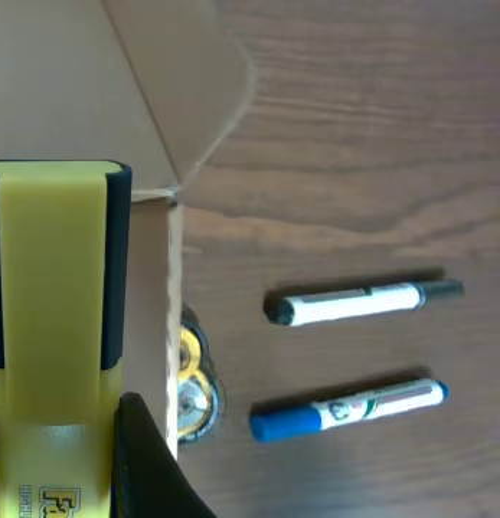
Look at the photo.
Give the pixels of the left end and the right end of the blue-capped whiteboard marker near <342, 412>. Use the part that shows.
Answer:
<251, 432> and <448, 389>
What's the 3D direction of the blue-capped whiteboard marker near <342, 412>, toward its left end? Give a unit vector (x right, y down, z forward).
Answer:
[-0.79, 0.10, -0.61]
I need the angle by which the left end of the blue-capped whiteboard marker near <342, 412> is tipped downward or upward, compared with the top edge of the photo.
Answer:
12° downward
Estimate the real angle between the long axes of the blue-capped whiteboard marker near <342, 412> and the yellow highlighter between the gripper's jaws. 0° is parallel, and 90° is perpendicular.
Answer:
90°
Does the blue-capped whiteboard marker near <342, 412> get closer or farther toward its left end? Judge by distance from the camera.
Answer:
closer
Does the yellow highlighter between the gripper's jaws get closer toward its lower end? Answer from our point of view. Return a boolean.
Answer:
false
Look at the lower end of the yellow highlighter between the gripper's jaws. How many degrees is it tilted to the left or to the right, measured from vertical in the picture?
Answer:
2° to the right
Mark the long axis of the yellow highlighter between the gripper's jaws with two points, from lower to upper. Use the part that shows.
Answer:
<60, 517> and <46, 161>
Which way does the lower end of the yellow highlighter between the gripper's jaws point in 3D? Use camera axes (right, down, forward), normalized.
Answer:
[-0.05, 0.98, 0.20]
